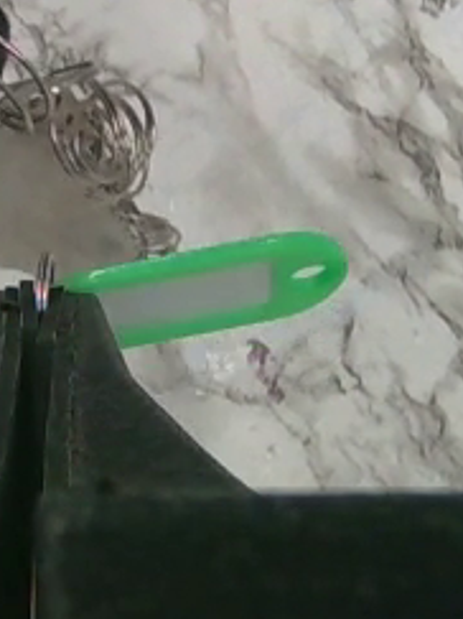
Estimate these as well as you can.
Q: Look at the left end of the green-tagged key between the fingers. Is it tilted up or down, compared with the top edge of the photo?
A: Down.
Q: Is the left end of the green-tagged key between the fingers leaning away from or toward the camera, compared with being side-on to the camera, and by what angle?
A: Toward by 6 degrees.
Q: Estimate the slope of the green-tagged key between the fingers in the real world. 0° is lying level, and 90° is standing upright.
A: 4 degrees.
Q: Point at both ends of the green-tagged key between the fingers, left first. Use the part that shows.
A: [67, 315] and [347, 265]
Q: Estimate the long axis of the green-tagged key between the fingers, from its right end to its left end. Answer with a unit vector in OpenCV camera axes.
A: x=-0.97, y=0.18, z=-0.13
